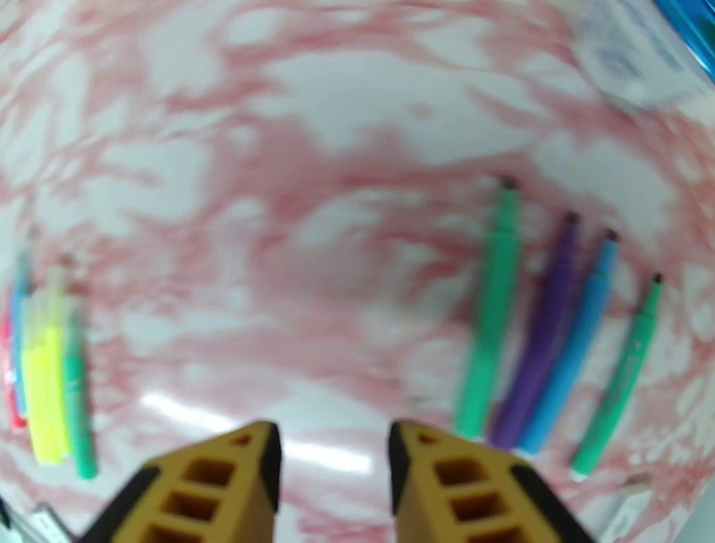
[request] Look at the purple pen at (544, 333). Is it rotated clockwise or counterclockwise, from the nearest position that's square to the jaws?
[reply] clockwise
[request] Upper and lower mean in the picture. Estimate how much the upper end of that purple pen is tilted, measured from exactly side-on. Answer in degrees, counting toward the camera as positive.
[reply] 0
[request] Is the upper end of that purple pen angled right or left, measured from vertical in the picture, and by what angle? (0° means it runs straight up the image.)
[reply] right by 17 degrees
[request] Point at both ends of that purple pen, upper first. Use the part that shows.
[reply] (571, 212) and (500, 448)
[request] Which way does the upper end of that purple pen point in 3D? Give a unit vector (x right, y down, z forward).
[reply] [0.29, -0.96, 0.02]
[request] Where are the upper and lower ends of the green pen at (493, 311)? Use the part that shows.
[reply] (507, 181) and (465, 437)
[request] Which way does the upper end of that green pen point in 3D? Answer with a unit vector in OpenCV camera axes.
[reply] [0.15, -0.99, 0.01]
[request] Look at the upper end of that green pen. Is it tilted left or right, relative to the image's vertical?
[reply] right
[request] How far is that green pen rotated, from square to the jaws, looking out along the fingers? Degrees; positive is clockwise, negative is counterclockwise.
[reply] 10
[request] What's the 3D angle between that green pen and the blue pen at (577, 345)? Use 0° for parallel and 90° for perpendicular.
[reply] 14 degrees
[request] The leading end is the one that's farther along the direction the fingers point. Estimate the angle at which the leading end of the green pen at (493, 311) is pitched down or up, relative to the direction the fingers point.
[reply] up by 61 degrees
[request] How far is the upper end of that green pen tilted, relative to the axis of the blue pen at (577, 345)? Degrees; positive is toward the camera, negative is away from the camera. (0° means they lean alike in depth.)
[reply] 5
